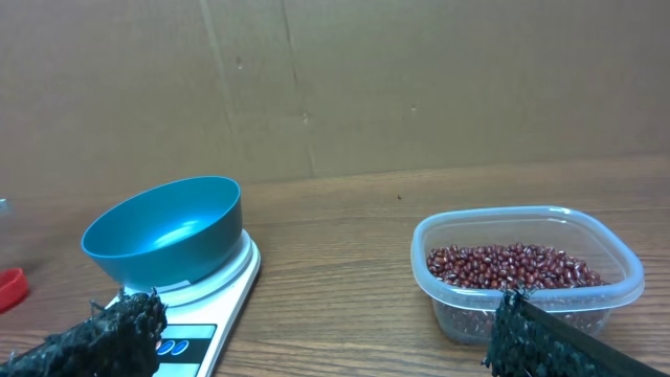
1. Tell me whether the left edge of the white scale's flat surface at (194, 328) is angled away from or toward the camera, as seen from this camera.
Away
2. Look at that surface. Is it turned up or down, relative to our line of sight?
Up
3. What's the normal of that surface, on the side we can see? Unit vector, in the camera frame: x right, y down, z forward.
x=-0.14, y=-0.84, z=-0.52
